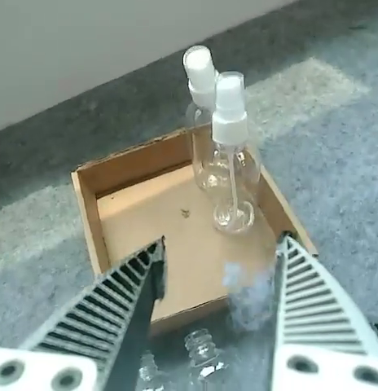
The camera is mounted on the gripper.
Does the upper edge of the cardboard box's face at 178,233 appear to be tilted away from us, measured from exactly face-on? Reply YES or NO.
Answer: YES
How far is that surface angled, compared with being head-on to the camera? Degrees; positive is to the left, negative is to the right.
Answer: 8
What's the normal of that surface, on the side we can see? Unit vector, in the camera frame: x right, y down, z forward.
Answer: x=-0.09, y=-0.55, z=-0.83
